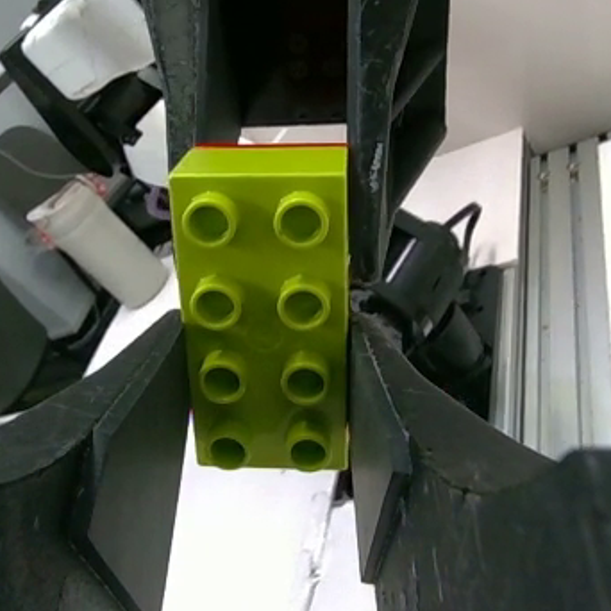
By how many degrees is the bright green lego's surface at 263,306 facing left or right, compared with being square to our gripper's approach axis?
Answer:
Left by 6 degrees
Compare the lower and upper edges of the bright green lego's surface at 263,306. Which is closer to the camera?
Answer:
The upper edge
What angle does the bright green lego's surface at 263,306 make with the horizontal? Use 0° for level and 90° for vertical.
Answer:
75 degrees
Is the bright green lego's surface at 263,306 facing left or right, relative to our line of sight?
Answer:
Left
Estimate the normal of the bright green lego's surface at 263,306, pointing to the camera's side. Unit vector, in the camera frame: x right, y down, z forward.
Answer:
x=-0.09, y=0.43, z=-0.90
